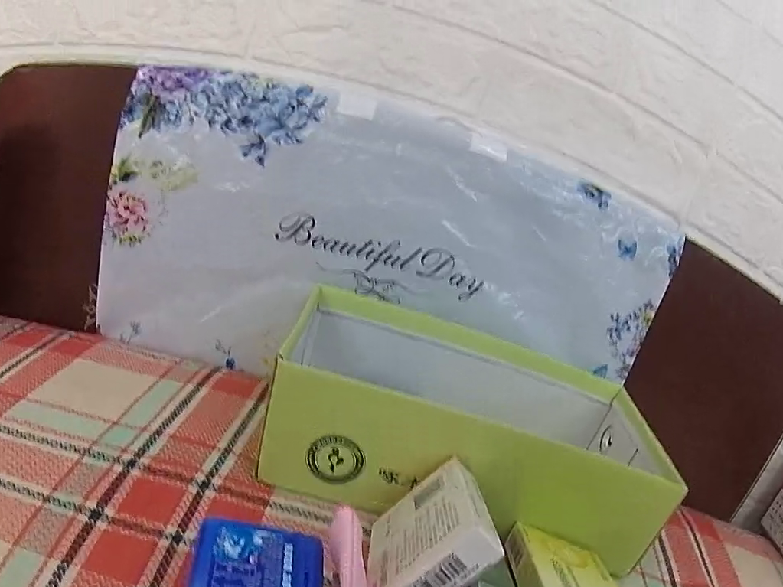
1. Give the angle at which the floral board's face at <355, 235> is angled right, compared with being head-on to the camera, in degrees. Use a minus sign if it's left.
-5
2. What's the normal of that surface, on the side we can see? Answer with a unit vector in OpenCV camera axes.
(-0.02, 0.23, -0.97)
